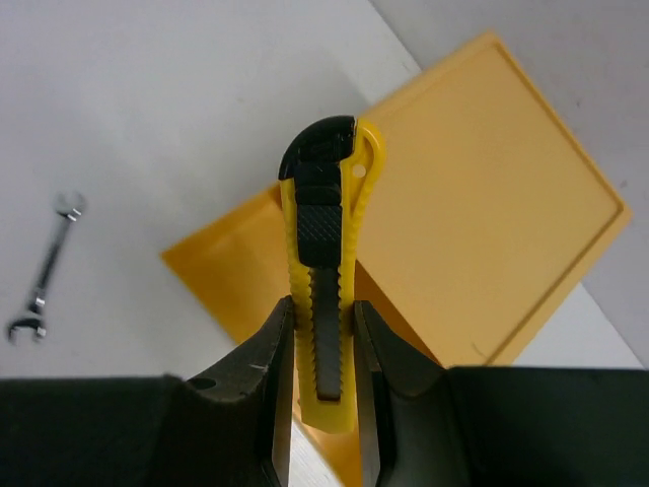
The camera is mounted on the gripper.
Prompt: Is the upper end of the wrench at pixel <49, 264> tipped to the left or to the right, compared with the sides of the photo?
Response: To the right.

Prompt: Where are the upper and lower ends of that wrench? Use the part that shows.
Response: <76, 192> and <20, 342>

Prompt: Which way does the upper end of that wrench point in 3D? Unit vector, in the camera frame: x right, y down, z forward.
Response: (0.19, -0.95, 0.25)

